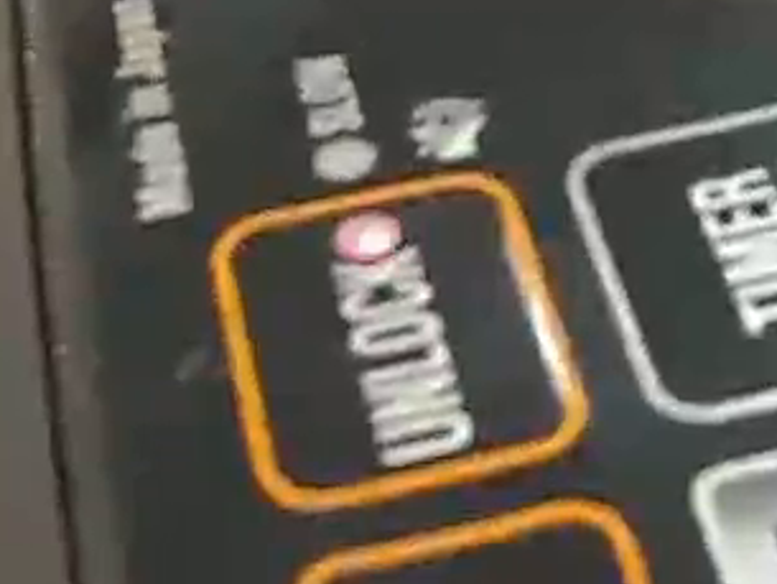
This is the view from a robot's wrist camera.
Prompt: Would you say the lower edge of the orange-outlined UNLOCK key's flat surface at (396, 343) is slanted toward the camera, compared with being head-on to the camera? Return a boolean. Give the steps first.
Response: Normal (right, down, forward): [-0.15, -0.66, -0.74]
Result: True

